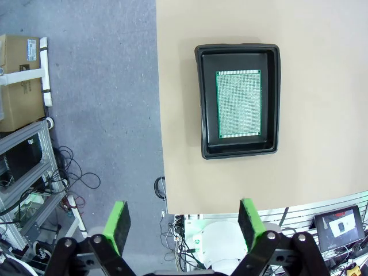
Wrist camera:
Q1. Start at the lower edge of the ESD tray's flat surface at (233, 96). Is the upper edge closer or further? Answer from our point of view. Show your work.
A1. Normal (right, down, forward): x=-0.02, y=0.36, z=-0.93
Result: Closer.

